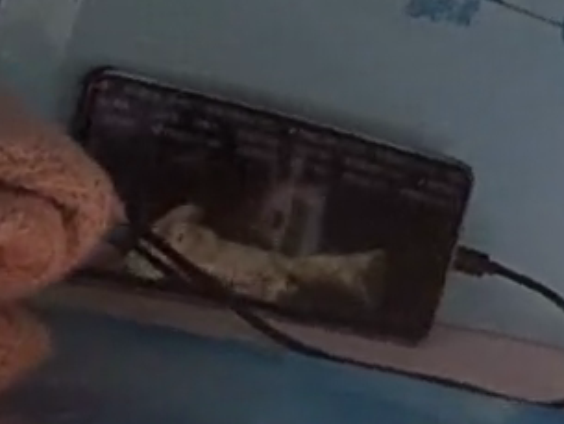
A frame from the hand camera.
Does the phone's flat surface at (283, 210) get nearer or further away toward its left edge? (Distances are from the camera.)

nearer

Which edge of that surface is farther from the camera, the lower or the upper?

lower

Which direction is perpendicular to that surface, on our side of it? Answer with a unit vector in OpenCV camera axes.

x=0.44, y=0.13, z=-0.89

